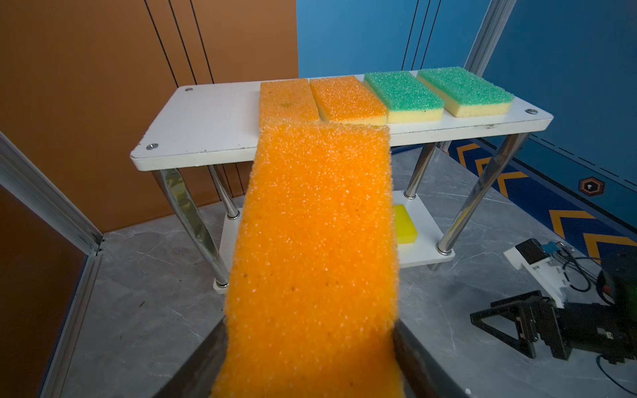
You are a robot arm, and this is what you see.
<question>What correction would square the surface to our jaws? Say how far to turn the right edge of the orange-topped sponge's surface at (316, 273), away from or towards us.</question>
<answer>turn it away from us by 1 degree</answer>
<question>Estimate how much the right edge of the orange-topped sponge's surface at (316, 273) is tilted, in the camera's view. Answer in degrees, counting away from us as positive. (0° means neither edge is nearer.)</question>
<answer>1</answer>
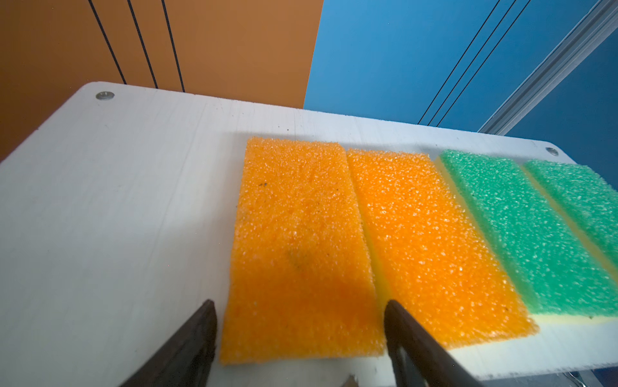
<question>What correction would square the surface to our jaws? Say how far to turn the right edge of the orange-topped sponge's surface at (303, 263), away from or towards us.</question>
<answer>turn it towards us by 7 degrees</answer>
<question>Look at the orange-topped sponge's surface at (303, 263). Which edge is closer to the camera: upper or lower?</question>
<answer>lower</answer>
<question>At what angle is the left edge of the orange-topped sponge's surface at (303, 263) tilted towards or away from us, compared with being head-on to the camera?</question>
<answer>towards by 8 degrees</answer>
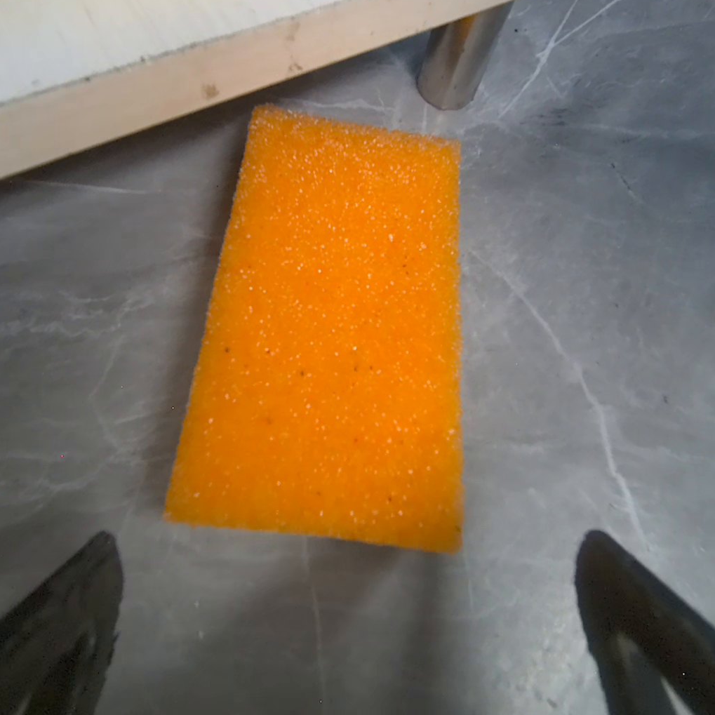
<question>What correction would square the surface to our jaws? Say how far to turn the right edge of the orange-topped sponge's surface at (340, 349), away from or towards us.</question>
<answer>turn it towards us by 7 degrees</answer>
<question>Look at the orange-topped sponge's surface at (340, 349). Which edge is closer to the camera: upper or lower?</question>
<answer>lower</answer>
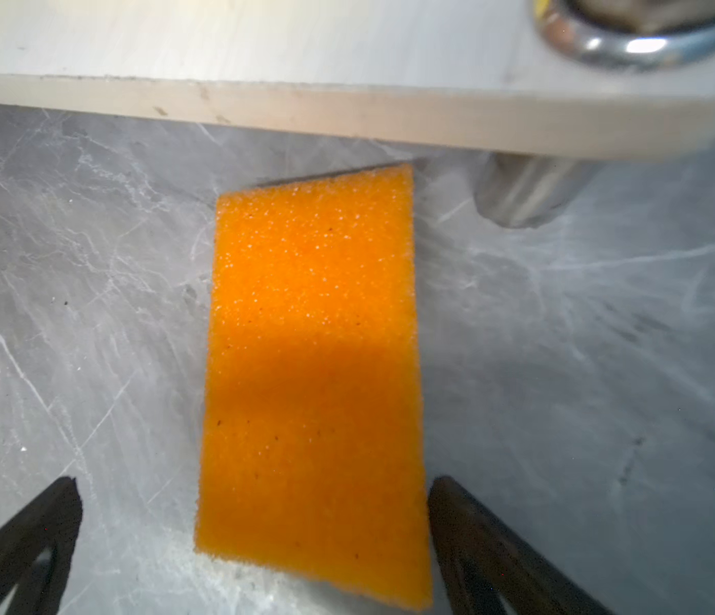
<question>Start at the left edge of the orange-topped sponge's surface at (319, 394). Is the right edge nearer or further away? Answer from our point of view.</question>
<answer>nearer</answer>
